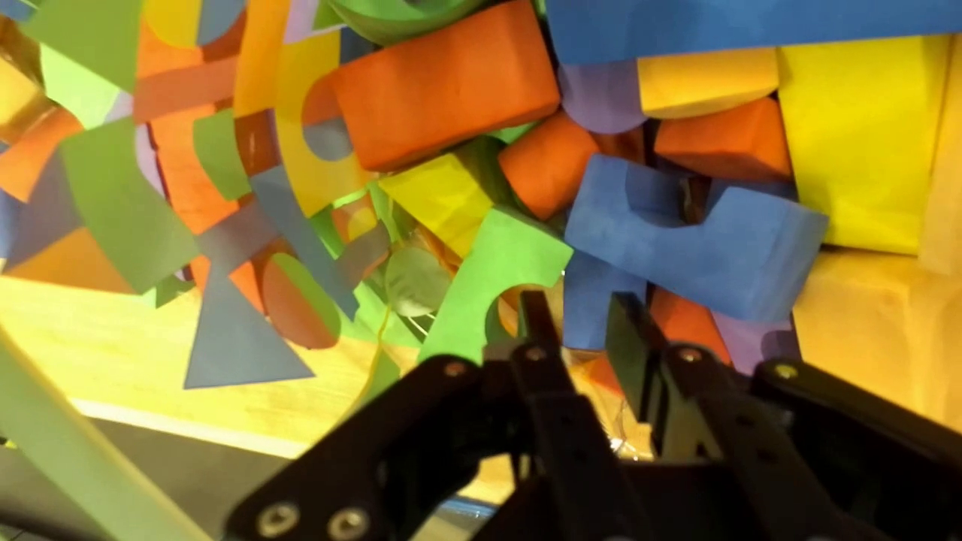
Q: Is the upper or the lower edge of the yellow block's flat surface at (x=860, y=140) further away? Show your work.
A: Normal (right, down, forward): (-0.59, 0.51, -0.63)
Result: lower
